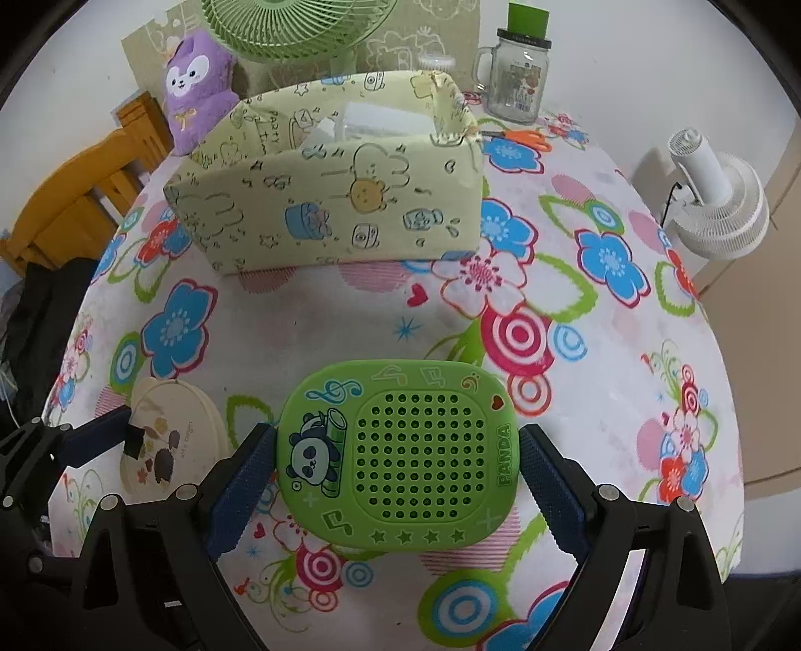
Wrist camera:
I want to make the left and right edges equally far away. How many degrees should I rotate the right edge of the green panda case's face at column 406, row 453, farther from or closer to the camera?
turn it 2° closer to the camera
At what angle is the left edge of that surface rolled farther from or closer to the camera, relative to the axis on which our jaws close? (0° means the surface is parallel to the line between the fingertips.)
0°
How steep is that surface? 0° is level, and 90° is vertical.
5°
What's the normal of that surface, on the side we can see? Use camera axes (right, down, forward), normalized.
x=0.01, y=-0.40, z=-0.92
